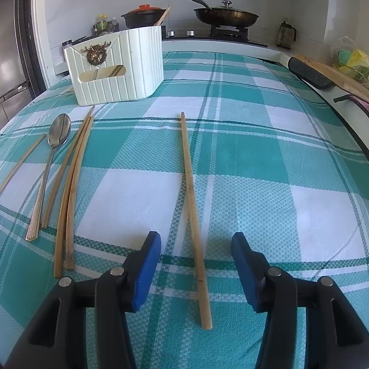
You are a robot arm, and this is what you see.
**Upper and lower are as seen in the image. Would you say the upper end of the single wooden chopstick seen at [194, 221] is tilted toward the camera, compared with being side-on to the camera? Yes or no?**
no

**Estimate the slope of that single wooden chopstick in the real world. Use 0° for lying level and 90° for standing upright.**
1 degree

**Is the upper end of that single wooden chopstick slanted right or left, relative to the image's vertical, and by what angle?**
7 degrees left

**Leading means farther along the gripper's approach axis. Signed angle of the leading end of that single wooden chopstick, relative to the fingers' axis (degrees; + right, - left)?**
-7

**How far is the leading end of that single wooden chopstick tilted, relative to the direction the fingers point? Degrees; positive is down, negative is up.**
-36

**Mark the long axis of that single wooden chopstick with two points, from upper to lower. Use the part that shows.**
[182, 112] and [207, 329]

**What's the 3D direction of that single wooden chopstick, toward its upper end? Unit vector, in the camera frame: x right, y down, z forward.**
x=-0.07, y=-0.76, z=0.65

